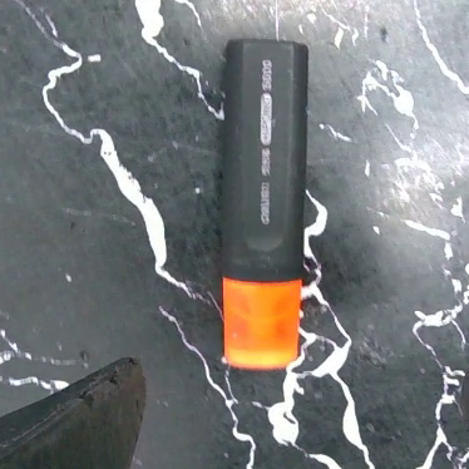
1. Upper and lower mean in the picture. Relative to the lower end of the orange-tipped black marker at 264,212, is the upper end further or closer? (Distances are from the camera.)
Closer.
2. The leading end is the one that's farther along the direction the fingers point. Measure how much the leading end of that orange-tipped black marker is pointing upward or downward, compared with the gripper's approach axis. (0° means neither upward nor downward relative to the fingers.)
60° up.
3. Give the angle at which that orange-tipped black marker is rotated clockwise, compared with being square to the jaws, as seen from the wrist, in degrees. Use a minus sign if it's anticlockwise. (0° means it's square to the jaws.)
4
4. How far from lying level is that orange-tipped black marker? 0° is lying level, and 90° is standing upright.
4°.
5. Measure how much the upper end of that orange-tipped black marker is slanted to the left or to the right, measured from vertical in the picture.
2° right.
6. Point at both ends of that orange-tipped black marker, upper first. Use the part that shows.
269,40 and 259,369
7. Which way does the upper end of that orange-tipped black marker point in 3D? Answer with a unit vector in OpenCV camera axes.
[0.02, -0.97, -0.22]
